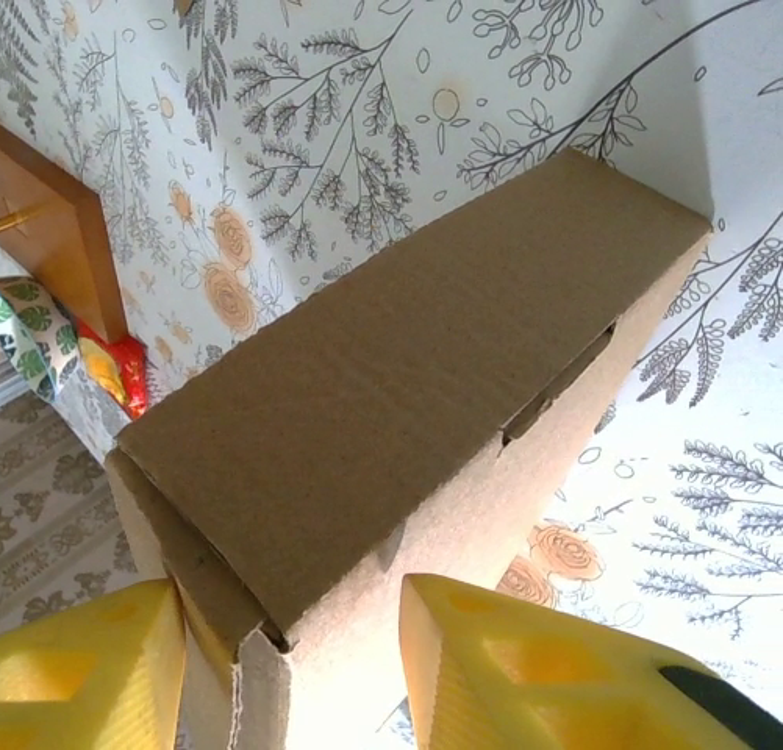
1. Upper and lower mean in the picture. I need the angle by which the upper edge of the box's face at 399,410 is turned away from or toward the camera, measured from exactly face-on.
38 deg away
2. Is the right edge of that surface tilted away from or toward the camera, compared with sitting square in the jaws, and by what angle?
4 deg away
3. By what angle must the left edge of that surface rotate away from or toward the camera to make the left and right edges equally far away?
turn it 14 deg away from the camera
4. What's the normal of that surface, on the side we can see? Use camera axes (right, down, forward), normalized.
(0.19, -0.64, -0.74)
